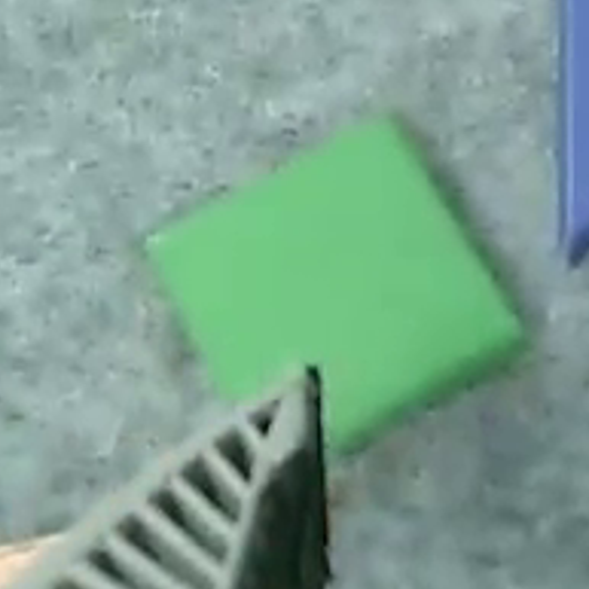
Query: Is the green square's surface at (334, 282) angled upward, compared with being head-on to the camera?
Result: yes
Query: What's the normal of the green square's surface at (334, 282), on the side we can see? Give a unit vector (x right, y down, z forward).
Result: [-0.17, -0.33, -0.93]
